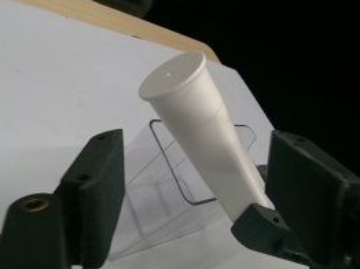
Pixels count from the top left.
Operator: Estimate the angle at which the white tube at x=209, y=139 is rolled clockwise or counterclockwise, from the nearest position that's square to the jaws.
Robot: 30° counterclockwise
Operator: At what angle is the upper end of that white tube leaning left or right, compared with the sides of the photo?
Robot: 30° left
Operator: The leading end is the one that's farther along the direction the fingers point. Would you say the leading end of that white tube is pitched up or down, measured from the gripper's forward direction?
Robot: Down
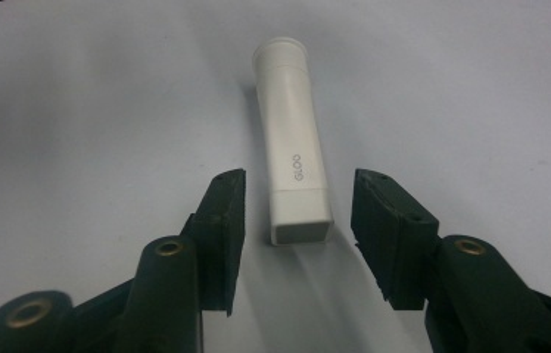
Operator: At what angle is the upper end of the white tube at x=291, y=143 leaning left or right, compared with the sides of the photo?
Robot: 9° left
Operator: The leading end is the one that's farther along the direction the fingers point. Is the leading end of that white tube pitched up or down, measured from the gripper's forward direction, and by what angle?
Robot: 42° up
